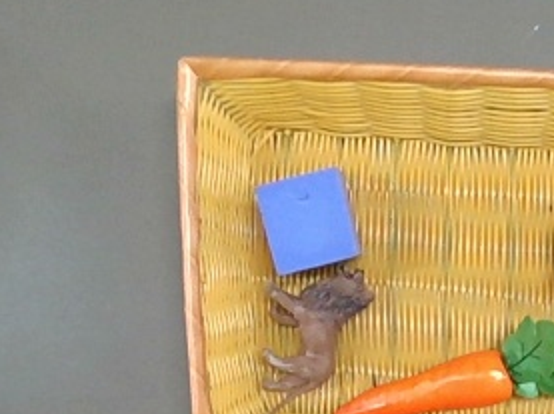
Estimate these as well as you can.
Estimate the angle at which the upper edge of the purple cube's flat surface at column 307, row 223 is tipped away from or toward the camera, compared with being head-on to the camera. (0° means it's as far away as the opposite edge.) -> Away from the camera by 7 deg.
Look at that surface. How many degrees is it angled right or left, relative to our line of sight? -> Left by 9 deg.
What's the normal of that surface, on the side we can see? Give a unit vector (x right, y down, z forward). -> x=-0.18, y=-0.14, z=-0.97
